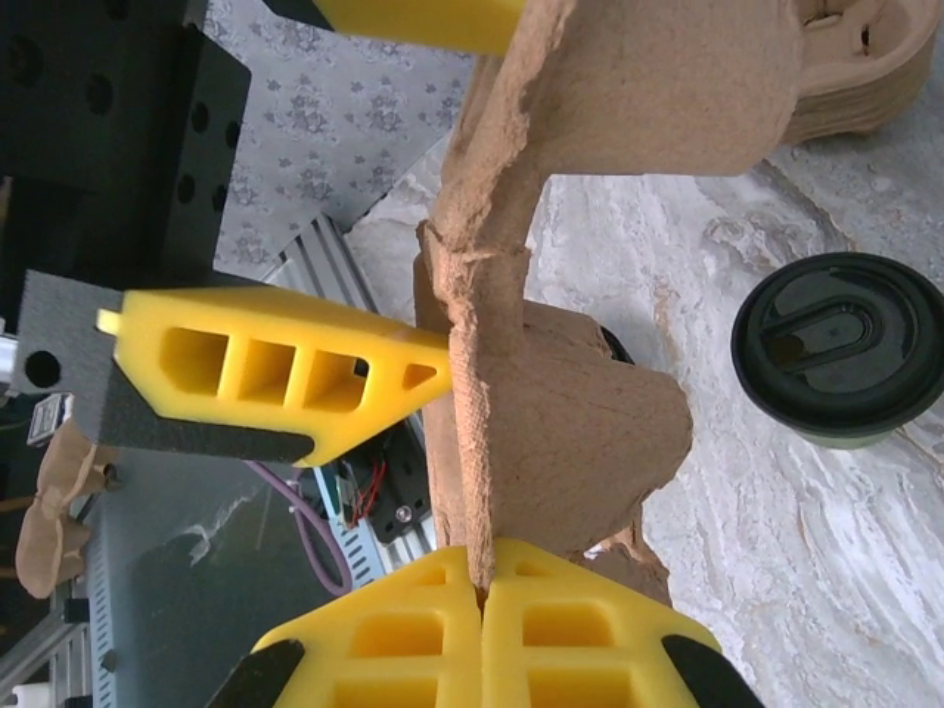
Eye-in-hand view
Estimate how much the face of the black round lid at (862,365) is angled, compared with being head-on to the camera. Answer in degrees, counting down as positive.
-18
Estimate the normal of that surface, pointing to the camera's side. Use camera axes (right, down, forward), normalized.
[-0.58, -0.33, -0.74]
